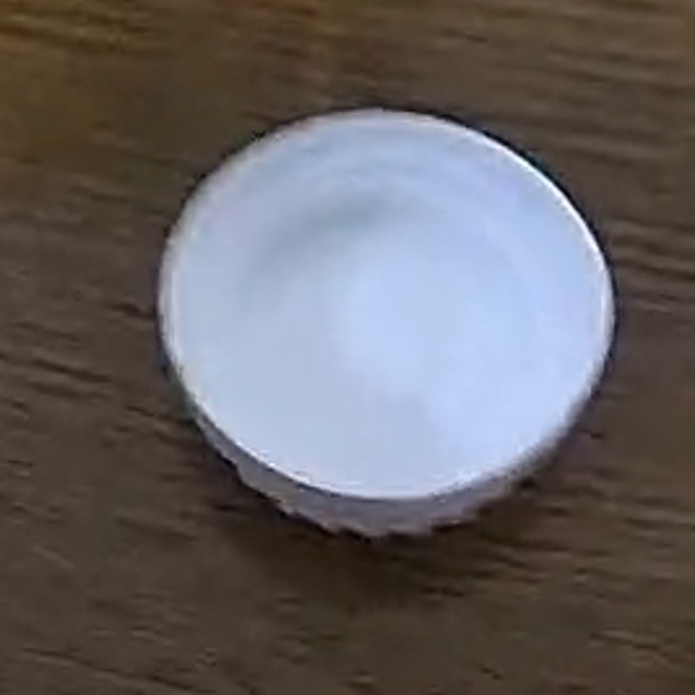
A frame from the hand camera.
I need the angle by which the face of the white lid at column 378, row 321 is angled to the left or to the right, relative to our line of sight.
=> 0 degrees
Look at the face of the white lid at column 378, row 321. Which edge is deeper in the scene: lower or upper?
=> Upper
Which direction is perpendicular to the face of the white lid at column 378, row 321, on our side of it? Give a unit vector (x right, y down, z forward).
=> x=-0.02, y=-0.40, z=-0.92
